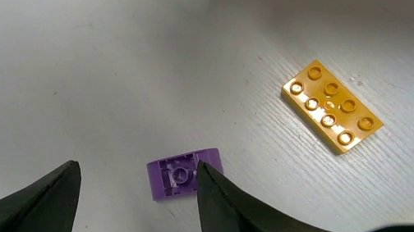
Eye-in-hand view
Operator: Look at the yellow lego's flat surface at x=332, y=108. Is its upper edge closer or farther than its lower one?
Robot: farther
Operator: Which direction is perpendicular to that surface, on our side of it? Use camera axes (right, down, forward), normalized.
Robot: (-0.21, -0.18, -0.96)
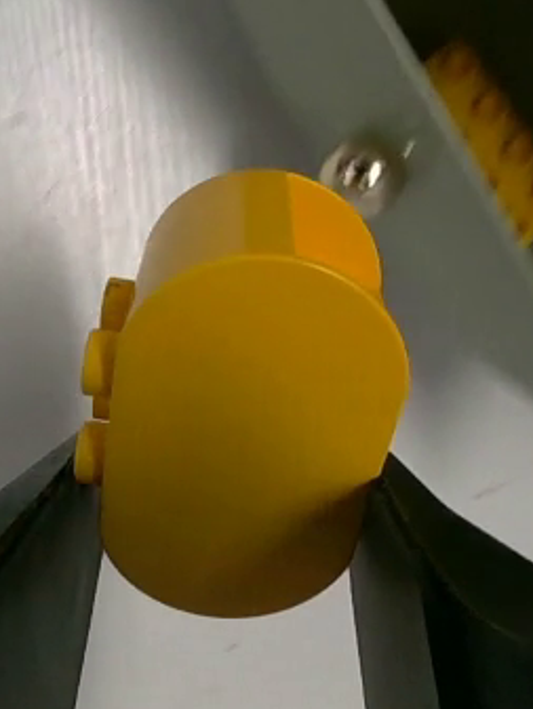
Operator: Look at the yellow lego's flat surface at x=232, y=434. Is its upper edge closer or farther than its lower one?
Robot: closer
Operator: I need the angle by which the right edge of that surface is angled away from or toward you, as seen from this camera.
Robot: 3 degrees away
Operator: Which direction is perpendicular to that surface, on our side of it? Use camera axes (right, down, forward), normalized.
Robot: (0.08, 0.49, -0.87)
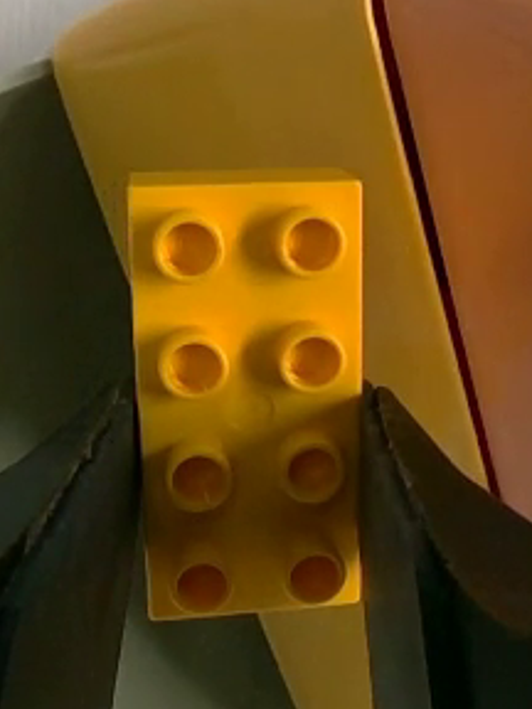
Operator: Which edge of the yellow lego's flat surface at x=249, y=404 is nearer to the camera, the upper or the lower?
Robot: upper
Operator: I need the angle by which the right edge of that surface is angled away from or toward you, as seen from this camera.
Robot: 4 degrees away
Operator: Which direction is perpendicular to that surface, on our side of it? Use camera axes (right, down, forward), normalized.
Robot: (0.08, 0.23, -0.97)
